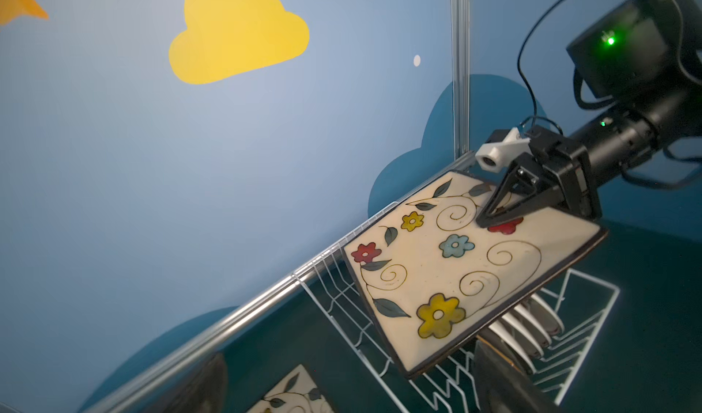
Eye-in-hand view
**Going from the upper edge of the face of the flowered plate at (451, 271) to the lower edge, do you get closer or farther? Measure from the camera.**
closer

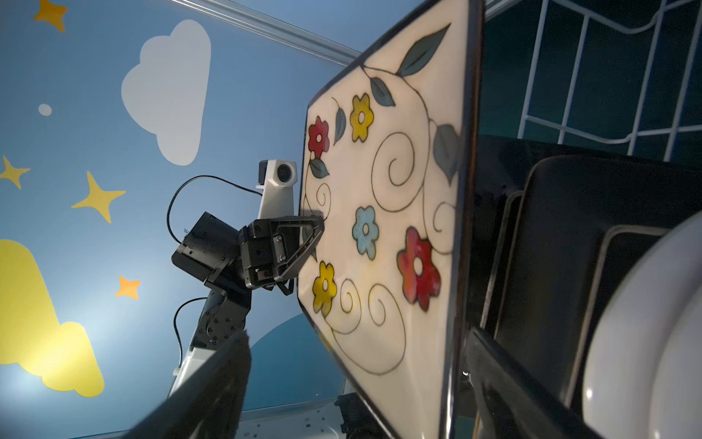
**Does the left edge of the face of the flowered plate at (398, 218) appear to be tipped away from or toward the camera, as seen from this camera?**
away

